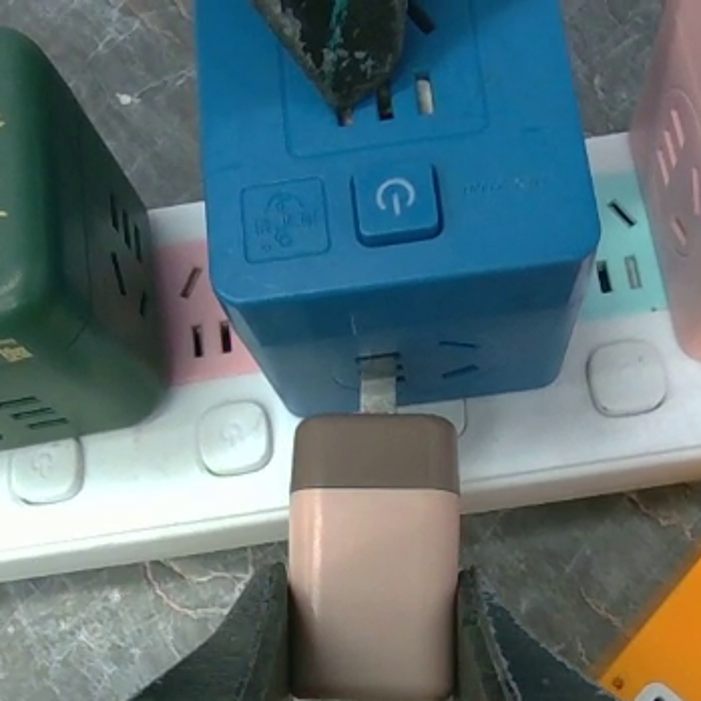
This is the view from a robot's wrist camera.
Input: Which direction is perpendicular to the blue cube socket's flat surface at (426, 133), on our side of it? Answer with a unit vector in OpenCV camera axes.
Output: (-0.10, -0.35, -0.93)
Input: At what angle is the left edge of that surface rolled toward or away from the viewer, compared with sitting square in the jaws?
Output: Away by 3 degrees.
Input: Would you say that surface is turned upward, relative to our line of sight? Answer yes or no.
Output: Yes.
